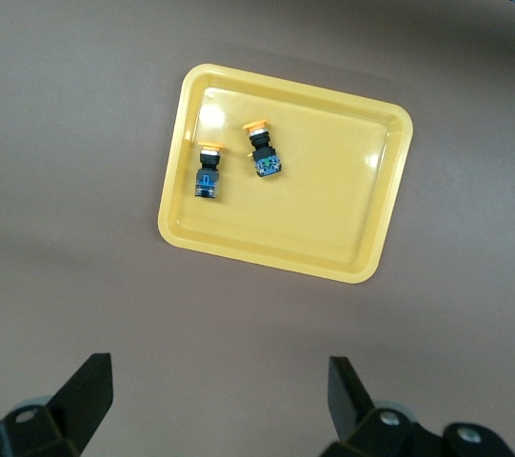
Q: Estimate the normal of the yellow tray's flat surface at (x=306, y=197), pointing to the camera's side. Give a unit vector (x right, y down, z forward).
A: [0.01, 0.13, -0.99]
